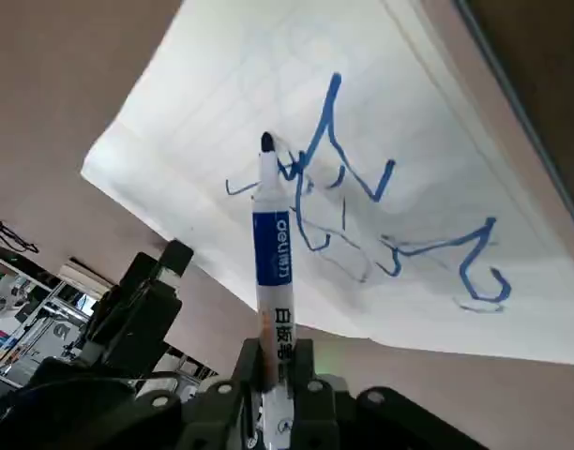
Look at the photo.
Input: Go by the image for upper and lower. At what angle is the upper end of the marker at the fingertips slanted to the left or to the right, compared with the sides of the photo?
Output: left by 3 deg
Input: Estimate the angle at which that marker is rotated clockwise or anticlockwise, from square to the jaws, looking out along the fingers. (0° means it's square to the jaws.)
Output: anticlockwise by 2 deg
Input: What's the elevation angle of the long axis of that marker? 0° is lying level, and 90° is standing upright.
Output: 44 deg
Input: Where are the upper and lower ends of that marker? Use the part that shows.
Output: x=267, y=132 and x=282, y=449
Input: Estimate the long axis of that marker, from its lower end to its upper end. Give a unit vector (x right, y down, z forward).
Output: x=-0.04, y=-1.00, z=-0.07
